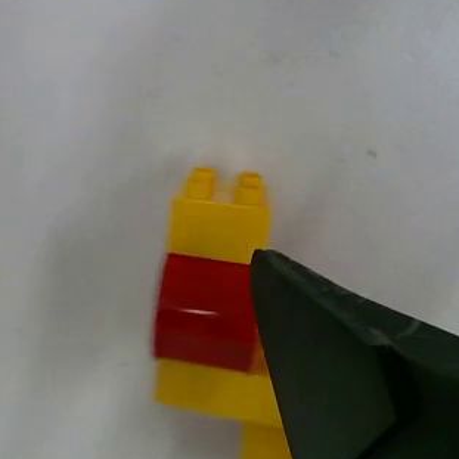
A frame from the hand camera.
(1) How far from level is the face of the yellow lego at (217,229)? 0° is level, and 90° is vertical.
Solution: 12°
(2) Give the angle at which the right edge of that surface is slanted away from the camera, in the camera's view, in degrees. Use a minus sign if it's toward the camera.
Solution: -1
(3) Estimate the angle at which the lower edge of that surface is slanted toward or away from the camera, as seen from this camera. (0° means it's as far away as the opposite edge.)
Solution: away from the camera by 7°
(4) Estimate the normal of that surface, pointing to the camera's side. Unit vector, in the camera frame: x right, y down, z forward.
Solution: x=0.00, y=0.12, z=-0.99
